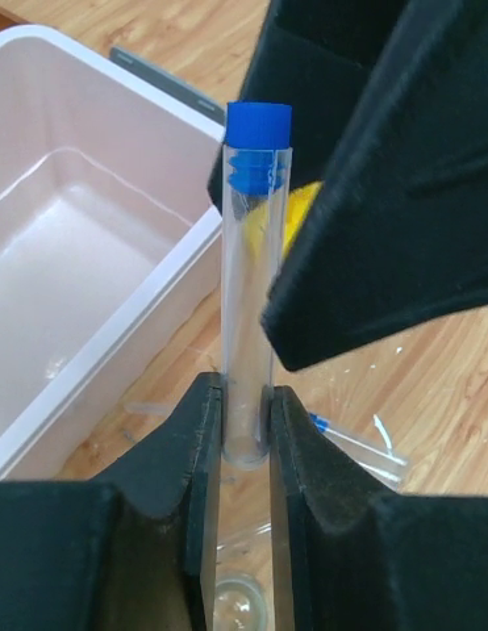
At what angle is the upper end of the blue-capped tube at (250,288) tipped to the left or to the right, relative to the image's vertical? to the right by 3°
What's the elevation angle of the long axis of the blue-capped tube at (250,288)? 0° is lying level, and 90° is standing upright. 46°
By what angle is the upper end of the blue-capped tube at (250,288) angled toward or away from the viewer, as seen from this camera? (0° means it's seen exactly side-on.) toward the viewer by 20°
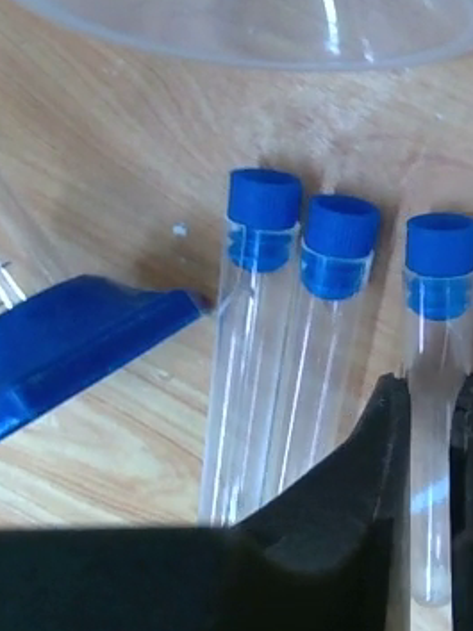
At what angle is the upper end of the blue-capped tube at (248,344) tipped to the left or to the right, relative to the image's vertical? to the right by 6°
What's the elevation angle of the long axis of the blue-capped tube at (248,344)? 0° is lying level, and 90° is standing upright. 7°
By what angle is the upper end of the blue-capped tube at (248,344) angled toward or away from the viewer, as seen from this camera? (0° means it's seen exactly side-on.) toward the viewer by 36°
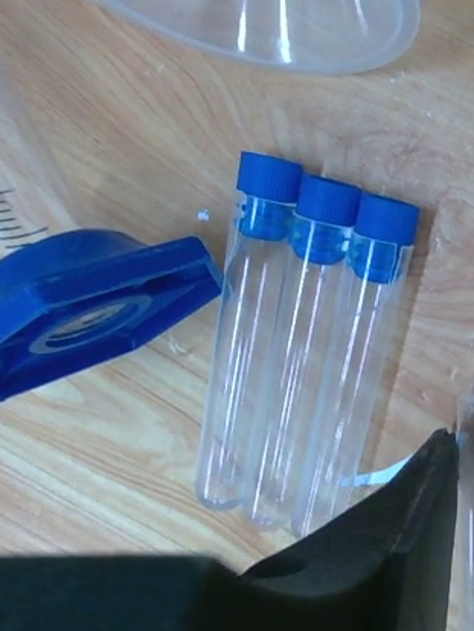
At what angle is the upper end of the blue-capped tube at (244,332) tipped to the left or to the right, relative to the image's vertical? to the right by 10°
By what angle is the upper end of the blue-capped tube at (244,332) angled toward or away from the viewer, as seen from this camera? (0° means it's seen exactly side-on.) toward the viewer by 28°
